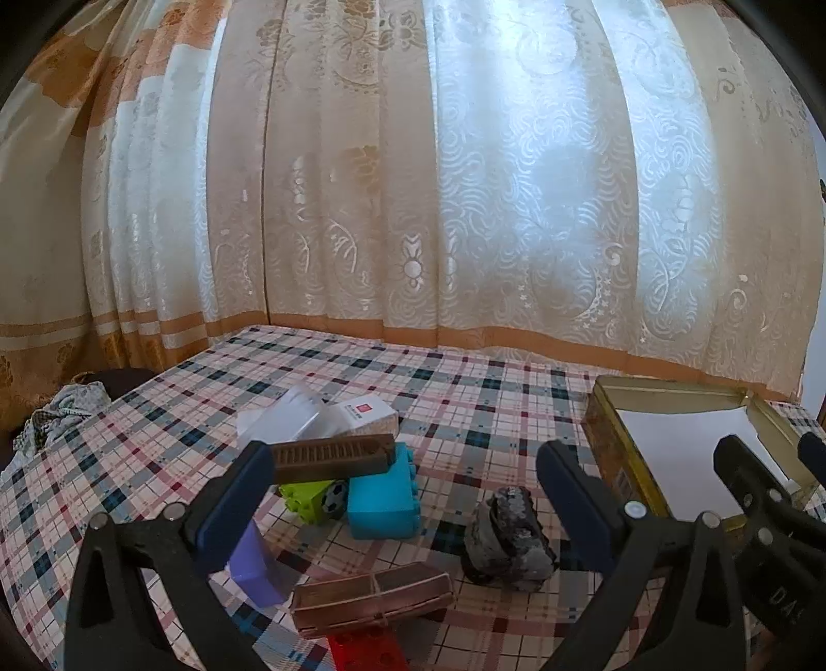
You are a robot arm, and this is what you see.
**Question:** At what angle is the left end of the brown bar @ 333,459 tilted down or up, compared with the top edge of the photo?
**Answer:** down by 7 degrees

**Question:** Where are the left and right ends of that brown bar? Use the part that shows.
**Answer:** 271,465 and 396,450

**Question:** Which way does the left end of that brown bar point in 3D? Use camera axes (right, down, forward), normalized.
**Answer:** [-0.96, 0.08, -0.26]

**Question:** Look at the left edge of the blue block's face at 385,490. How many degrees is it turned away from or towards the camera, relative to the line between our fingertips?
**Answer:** towards by 1 degree

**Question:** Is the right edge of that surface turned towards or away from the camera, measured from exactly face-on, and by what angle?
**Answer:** 0 degrees

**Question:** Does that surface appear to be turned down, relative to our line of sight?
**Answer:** no

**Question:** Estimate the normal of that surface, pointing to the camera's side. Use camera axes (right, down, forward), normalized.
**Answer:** [0.04, -0.93, -0.37]

